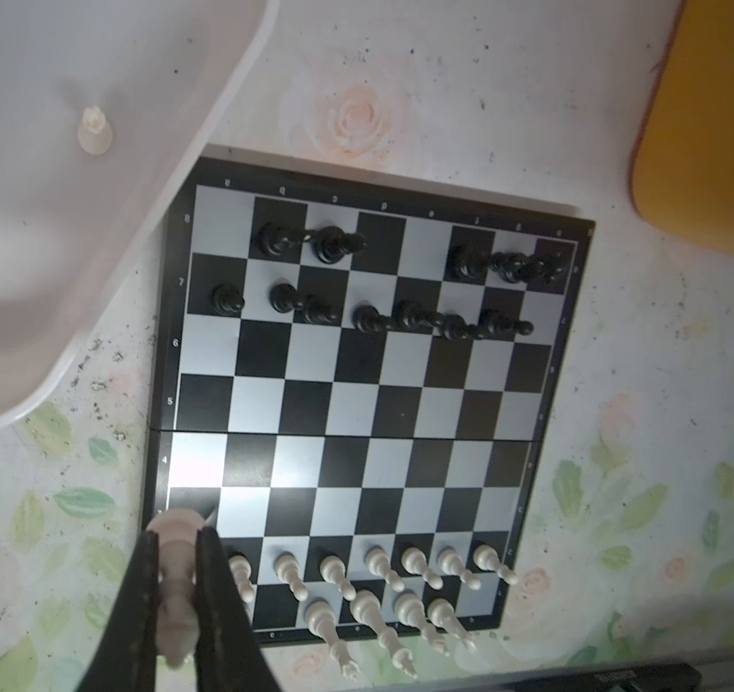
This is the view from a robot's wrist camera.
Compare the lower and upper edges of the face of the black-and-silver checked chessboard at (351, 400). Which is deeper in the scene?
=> lower
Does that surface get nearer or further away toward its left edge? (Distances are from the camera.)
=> nearer
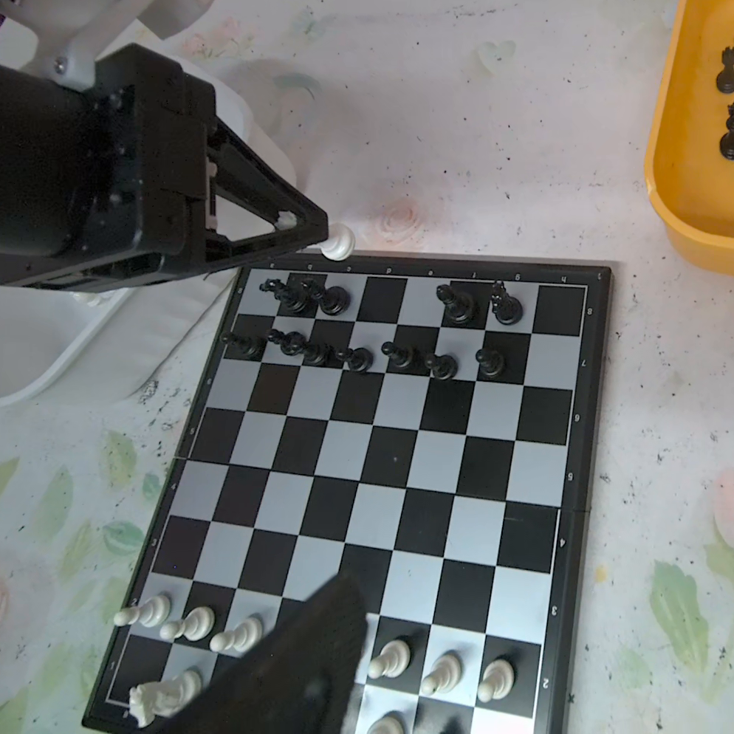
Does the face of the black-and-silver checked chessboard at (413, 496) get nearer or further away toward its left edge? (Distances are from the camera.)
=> further away
